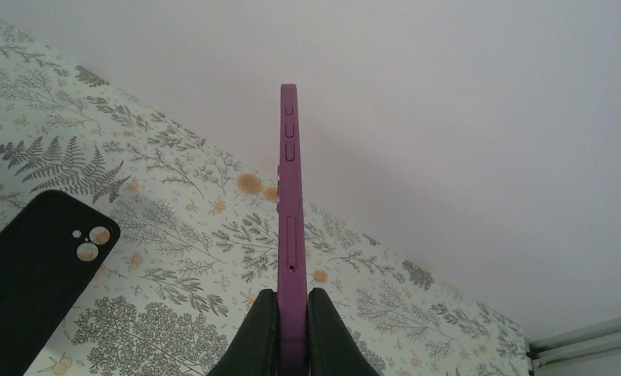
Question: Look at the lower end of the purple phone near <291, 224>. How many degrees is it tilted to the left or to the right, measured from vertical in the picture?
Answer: 1 degree right

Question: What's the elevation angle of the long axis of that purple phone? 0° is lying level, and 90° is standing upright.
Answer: 6 degrees

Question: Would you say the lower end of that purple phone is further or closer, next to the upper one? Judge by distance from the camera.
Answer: closer

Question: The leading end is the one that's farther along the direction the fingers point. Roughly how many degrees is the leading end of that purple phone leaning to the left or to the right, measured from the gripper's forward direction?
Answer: 2 degrees left

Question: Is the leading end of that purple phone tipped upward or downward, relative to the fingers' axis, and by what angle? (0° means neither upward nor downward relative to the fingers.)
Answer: 19 degrees up

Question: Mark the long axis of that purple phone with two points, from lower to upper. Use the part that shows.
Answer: <294, 375> and <289, 84>

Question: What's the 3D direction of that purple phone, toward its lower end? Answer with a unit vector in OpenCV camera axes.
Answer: [0.05, 0.69, -0.72]

